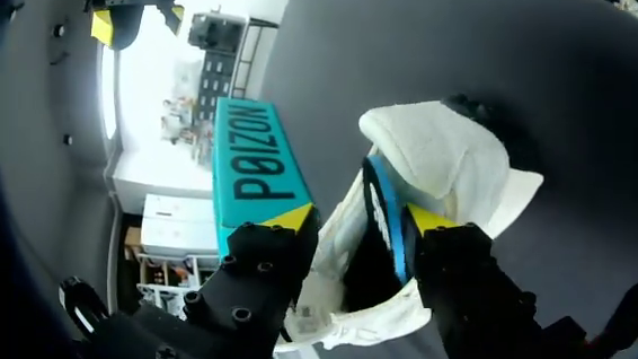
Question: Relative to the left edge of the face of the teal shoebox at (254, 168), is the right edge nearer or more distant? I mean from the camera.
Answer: more distant

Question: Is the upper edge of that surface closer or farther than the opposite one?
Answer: farther

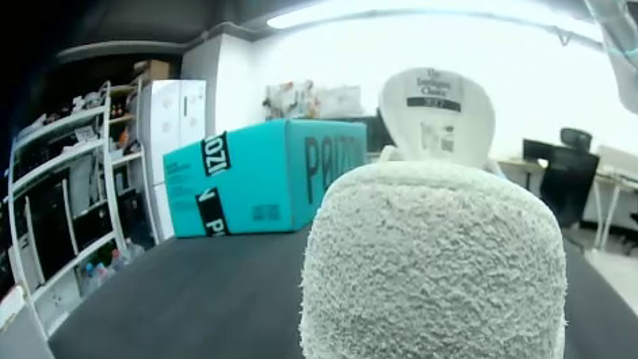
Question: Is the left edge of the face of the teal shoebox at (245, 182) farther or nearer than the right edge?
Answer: farther

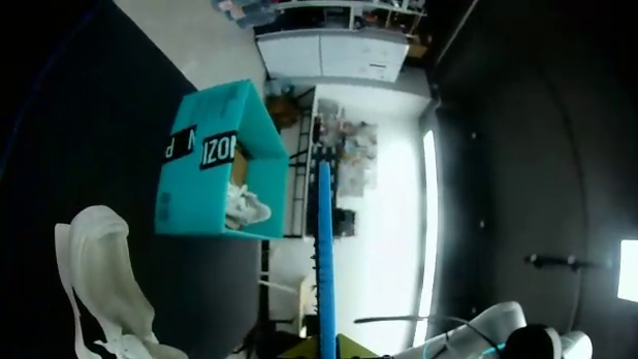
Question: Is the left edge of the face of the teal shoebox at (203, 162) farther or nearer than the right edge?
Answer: farther

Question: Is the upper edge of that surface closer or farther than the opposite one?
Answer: farther

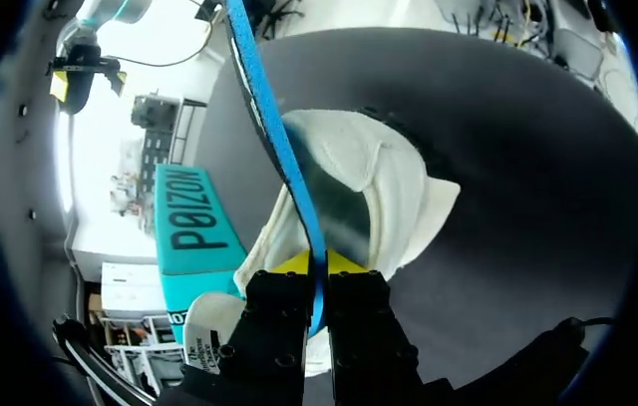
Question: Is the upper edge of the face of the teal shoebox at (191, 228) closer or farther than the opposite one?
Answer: farther

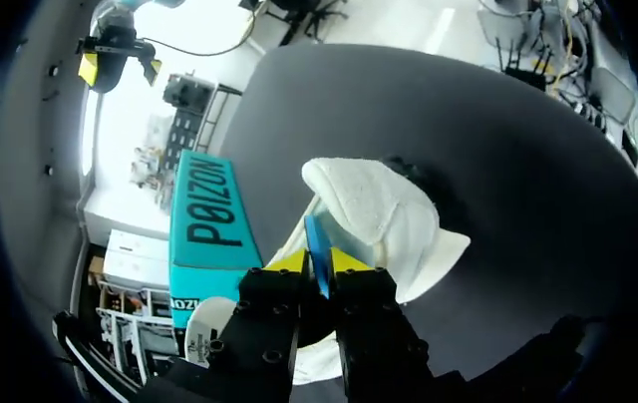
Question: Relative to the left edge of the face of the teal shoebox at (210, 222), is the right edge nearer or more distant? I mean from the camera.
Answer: more distant

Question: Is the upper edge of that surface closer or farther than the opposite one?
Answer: farther

